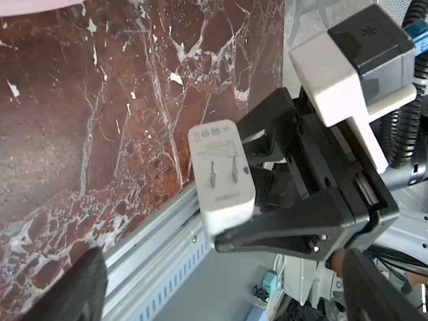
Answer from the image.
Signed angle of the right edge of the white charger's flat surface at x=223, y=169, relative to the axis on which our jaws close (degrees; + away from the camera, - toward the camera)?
-1
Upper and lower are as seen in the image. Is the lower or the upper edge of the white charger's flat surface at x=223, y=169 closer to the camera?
The lower edge.
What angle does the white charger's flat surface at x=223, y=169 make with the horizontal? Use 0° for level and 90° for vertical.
74 degrees.
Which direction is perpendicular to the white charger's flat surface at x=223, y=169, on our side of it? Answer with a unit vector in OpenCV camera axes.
[-0.05, -0.51, -0.86]
